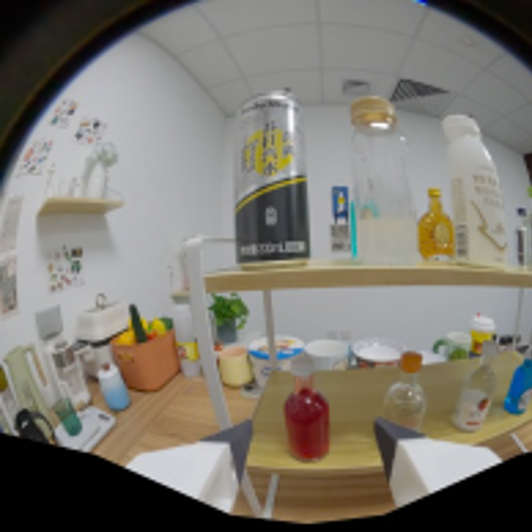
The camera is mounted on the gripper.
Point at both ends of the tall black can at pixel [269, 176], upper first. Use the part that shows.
[268, 92] and [275, 266]

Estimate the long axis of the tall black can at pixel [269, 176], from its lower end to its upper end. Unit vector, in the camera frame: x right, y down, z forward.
x=-0.09, y=-1.00, z=-0.04

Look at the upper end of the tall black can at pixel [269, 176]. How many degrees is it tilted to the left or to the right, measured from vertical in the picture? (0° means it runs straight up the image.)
2 deg left

